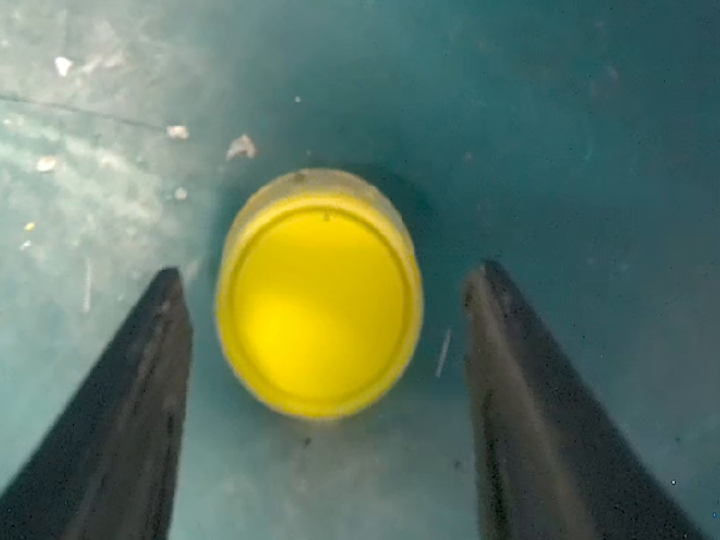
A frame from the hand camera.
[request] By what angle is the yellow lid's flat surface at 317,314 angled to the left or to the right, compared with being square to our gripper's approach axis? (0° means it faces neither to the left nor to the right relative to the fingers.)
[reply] 1° to the left
